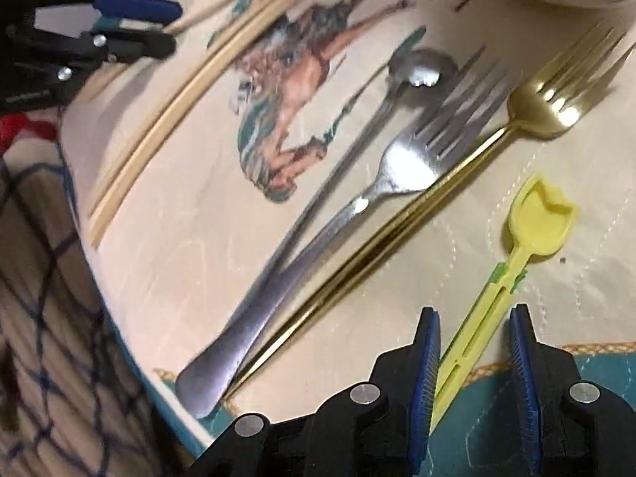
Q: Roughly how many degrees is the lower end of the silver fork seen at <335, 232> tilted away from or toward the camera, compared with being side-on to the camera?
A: away by 6°
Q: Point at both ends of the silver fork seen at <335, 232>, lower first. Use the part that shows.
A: <183, 405> and <509, 74>
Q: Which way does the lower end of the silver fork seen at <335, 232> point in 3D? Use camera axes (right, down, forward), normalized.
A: [-0.71, 0.70, 0.11]
